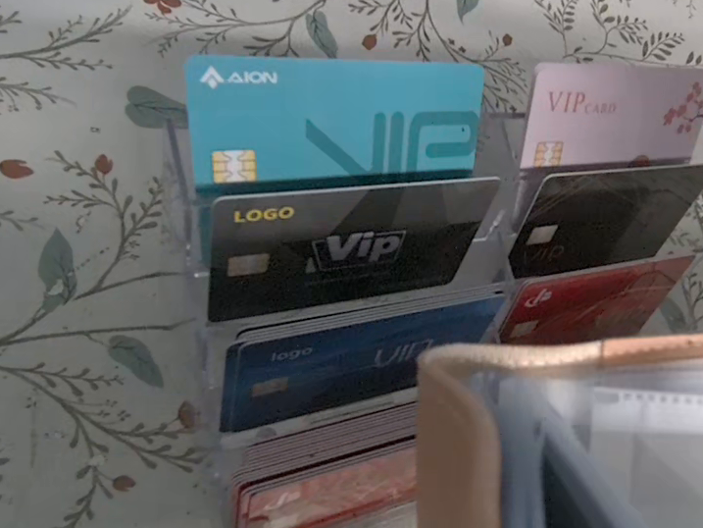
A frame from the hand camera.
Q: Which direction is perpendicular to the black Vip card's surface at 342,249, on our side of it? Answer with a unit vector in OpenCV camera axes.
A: x=0.30, y=0.79, z=-0.53
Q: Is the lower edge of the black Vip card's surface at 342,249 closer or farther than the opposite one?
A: farther
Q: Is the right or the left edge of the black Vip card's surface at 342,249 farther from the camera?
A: the right edge
